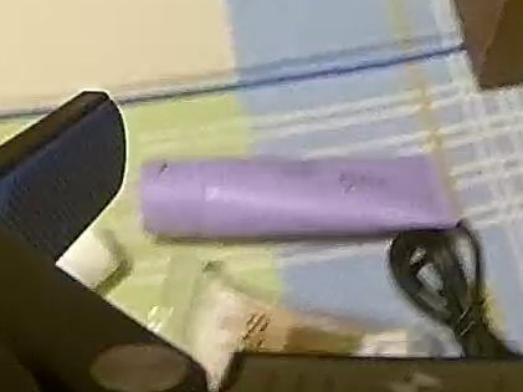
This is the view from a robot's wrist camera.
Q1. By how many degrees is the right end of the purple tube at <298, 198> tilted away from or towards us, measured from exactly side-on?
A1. 7° away.

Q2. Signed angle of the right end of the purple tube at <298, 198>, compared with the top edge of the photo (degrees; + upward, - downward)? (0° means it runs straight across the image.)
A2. 1

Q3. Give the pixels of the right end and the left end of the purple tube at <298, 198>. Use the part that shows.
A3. <455, 192> and <140, 198>

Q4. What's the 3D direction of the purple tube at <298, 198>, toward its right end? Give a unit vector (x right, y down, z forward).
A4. x=1.00, y=-0.02, z=0.09

